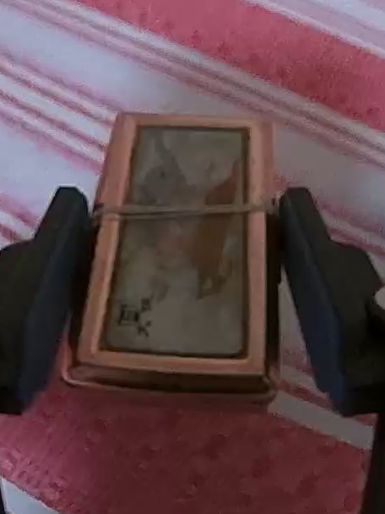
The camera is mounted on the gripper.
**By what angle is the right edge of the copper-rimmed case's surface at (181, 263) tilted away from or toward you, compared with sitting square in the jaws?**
2° toward.

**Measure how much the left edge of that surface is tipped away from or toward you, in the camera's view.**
2° away.

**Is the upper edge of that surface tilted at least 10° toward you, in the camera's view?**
No.

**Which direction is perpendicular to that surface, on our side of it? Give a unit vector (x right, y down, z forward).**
[-0.01, -0.52, -0.85]

